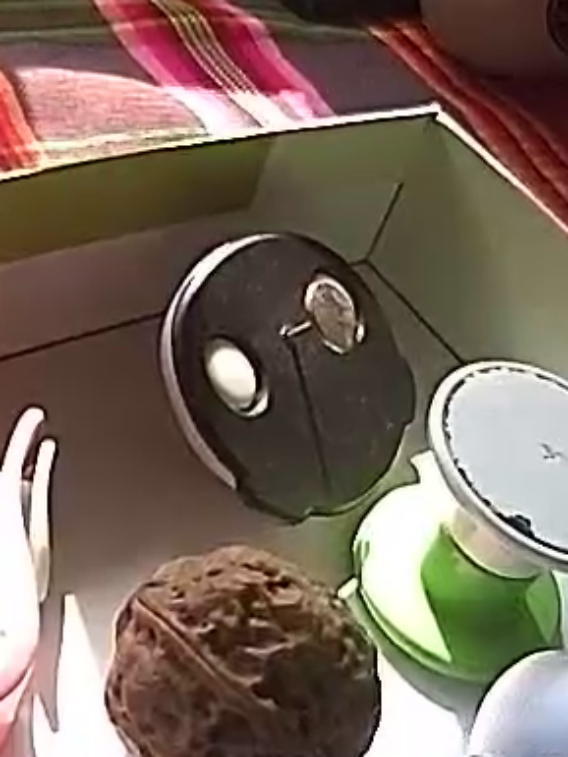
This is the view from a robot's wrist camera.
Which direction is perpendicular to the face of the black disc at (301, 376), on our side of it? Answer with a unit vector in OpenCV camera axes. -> [0.66, -0.31, -0.68]
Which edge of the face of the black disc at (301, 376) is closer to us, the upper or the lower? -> lower
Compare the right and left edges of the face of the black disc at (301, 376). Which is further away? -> right
